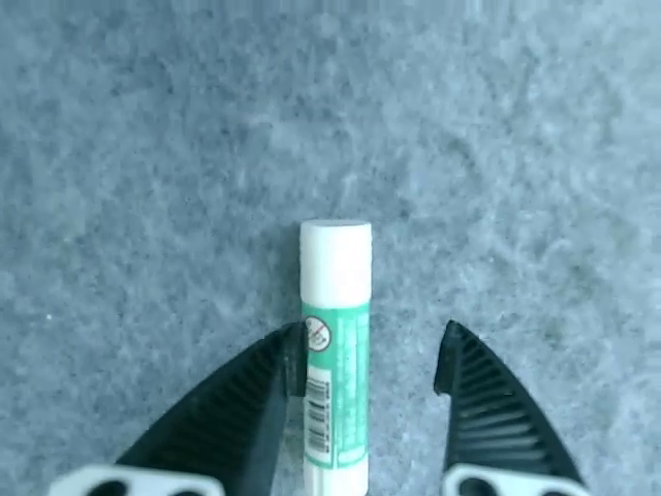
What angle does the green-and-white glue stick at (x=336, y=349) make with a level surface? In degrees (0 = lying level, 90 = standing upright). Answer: 3°.
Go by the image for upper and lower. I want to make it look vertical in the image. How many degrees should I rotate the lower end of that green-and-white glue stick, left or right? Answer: Turn it 1° left.
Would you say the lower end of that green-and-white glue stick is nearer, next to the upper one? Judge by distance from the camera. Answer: Nope.
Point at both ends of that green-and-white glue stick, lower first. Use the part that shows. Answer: (x=338, y=495) and (x=334, y=220)
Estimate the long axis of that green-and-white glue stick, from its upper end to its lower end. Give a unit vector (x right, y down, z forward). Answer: x=0.02, y=0.98, z=0.21
